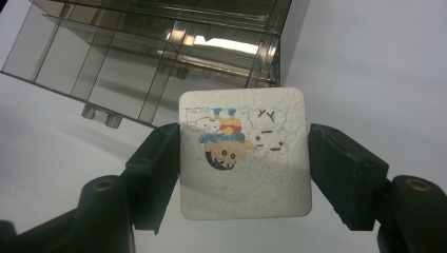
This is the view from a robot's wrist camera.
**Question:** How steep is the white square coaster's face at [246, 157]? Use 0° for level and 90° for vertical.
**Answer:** 16 degrees.

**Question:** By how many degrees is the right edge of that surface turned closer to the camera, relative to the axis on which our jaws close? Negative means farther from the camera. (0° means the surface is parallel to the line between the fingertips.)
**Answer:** 2

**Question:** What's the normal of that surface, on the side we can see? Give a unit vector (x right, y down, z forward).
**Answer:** [-0.02, -0.06, -1.00]

